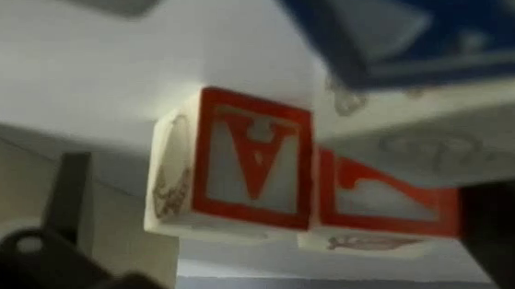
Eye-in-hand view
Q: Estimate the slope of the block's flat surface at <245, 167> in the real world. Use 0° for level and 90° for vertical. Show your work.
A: Normal (right, down, forward): x=0.27, y=-0.31, z=-0.91
Up: x=-0.05, y=0.95, z=-0.31
Result: 89 deg
